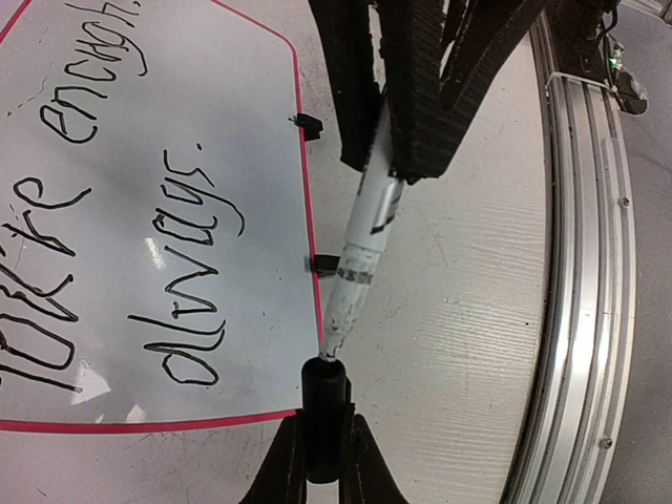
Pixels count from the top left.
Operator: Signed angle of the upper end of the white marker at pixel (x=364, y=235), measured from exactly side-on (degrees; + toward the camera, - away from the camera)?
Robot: 7
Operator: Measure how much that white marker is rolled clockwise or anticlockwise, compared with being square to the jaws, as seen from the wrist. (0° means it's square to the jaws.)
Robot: 14° clockwise
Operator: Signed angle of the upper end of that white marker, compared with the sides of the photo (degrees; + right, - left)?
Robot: 14
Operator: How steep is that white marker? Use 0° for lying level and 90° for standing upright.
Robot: 24°
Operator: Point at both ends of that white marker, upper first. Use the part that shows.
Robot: (x=395, y=107) and (x=330, y=361)
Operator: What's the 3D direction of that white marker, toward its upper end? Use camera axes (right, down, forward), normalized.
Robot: [0.24, -0.96, -0.18]
